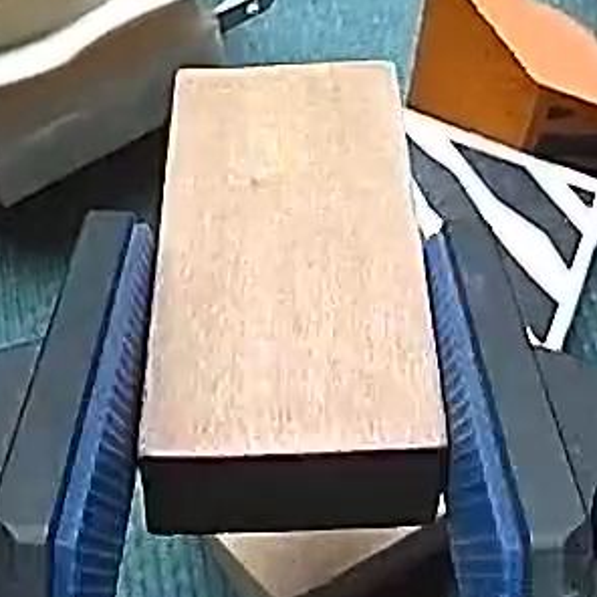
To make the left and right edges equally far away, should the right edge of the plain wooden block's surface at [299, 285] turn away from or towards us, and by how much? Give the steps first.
Normal (right, down, forward): (-0.07, -0.64, -0.76)
Result: Turn it 5 degrees away from us
